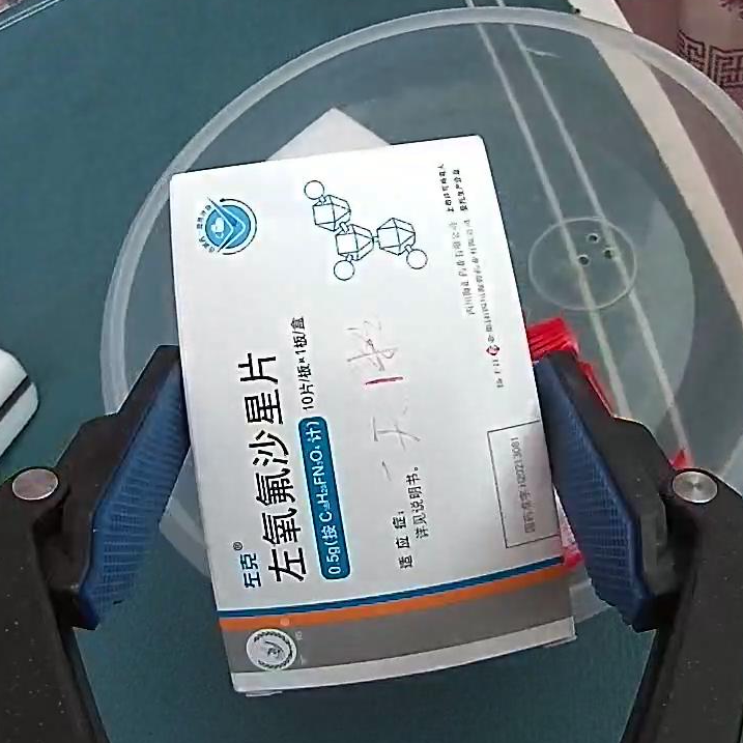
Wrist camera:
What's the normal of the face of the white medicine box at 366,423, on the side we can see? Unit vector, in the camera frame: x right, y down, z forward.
(0.00, -0.14, -0.99)
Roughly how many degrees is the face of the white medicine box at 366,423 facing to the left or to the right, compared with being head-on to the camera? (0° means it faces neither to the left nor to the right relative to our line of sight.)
0°
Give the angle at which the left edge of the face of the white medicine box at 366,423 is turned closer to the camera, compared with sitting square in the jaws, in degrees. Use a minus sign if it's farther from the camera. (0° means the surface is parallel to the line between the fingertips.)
-1
